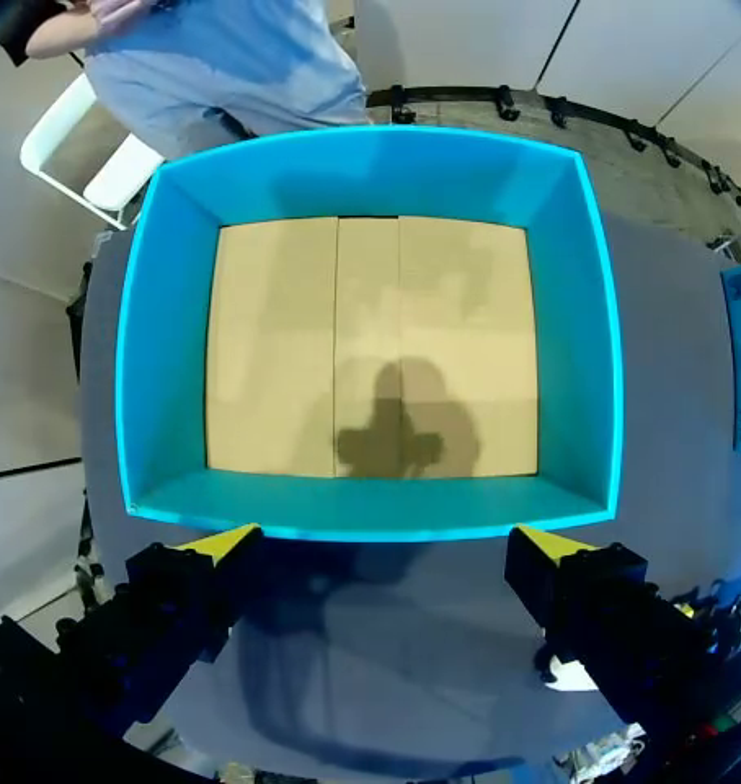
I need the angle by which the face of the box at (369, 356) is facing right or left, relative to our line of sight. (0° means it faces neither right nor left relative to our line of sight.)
left by 3 deg
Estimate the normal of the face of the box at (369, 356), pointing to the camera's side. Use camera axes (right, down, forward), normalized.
x=-0.05, y=-0.02, z=-1.00
